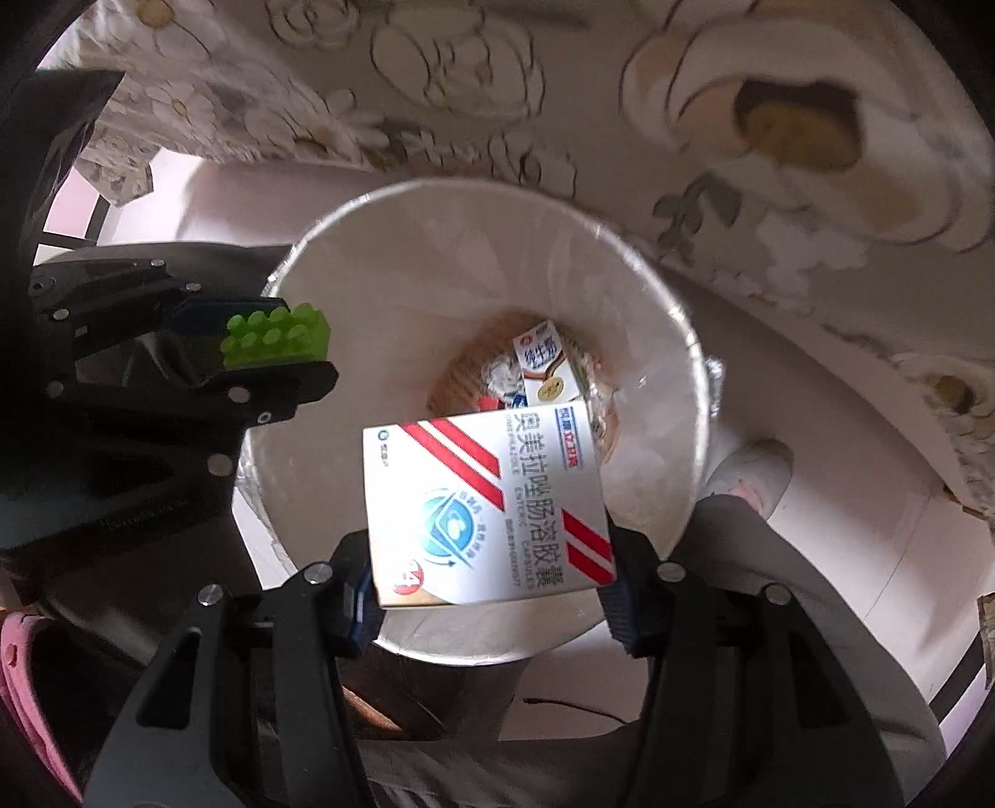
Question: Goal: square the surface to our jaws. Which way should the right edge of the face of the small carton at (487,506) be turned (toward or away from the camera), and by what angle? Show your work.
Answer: Normal (right, down, forward): (-0.06, -0.35, -0.93)
Line between the fingertips: (1.00, 0.00, 0.01)
Result: Turn it away from the camera by 4 deg

